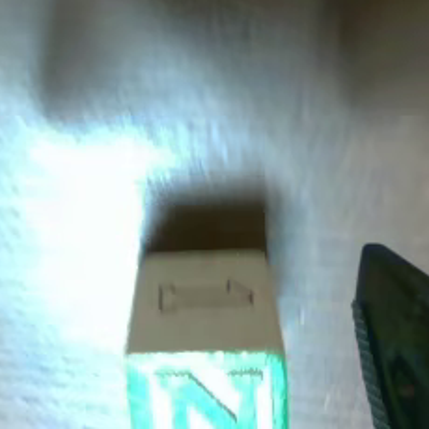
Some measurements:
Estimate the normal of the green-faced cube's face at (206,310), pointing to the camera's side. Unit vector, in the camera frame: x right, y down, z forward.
x=-0.02, y=-0.86, z=-0.51

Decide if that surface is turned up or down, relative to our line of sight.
Up

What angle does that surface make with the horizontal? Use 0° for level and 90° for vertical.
89°

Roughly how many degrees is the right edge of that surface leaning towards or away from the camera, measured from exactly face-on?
Towards by 2°

